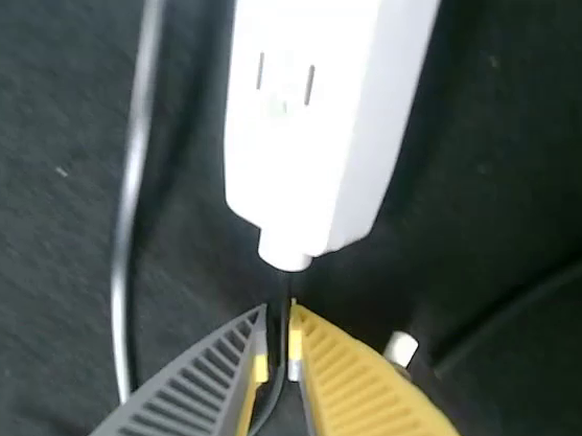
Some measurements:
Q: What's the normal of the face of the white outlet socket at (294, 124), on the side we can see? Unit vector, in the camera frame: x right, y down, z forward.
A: (-0.55, 0.21, -0.81)
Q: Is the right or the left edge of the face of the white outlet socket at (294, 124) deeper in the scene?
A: The left edge.
